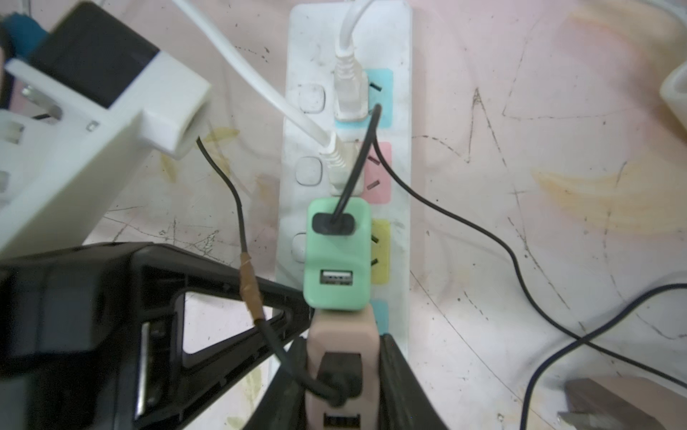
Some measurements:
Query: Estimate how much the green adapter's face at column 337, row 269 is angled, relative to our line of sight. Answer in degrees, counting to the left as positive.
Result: 2
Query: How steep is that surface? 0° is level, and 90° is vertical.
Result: 5°.
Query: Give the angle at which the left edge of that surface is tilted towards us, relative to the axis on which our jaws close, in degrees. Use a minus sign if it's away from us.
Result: -2
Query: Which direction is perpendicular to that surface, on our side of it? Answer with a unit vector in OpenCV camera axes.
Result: [-0.02, -0.15, -0.99]
